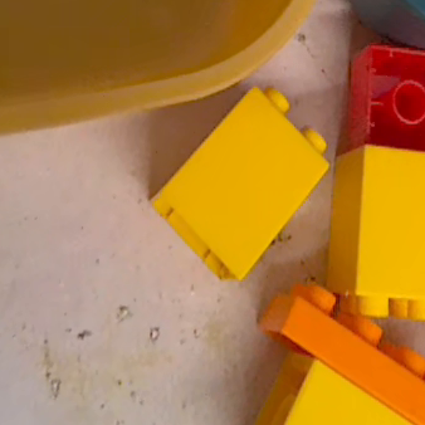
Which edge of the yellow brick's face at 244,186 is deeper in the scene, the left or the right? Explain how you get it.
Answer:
Normal (right, down, forward): [0.17, -0.03, -0.99]
Result: The right edge.
